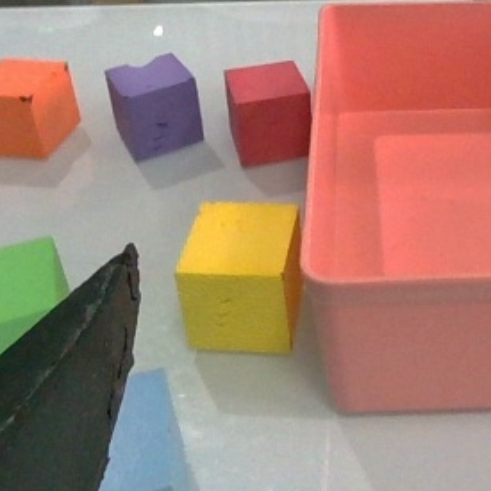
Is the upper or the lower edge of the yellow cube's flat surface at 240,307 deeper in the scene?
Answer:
The lower edge.
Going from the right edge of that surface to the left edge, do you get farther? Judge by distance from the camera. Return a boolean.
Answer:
True
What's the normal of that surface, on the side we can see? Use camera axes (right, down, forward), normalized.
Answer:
[-0.19, 0.66, -0.72]
